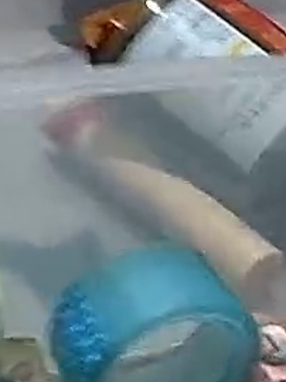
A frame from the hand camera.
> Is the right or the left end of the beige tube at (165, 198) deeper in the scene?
Right
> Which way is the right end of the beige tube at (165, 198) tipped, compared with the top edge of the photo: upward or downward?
Down
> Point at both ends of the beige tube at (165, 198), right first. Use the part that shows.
(278, 285) and (51, 114)
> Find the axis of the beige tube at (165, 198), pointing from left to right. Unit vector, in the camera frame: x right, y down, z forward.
x=0.61, y=0.46, z=0.64
